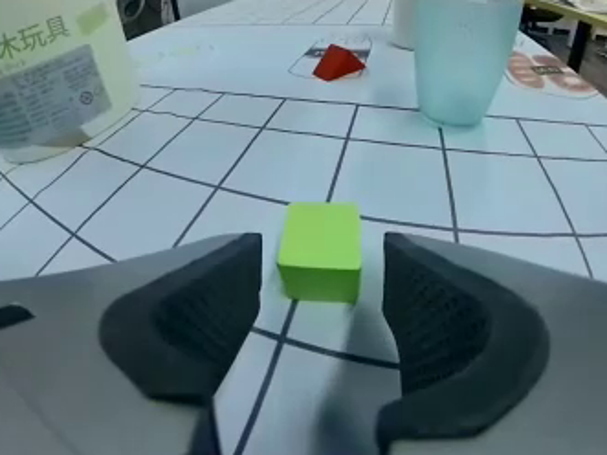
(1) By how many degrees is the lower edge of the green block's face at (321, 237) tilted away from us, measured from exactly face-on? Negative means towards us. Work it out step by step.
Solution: Normal (right, down, forward): [-0.08, -0.61, -0.79]
Result: -36
